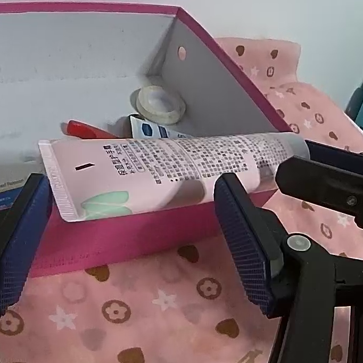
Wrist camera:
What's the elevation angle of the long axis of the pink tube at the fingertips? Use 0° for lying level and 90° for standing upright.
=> 2 deg
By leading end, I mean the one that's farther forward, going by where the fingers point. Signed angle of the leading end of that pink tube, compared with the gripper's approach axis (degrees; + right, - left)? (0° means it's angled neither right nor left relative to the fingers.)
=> 68
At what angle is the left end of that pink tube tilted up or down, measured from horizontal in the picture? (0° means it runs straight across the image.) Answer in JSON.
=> {"direction": "down", "degrees": 9}
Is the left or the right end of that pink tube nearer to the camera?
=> left
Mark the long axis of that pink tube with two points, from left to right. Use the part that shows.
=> [42, 186] and [307, 145]
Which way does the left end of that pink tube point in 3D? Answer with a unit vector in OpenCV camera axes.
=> (-0.86, 0.15, -0.49)
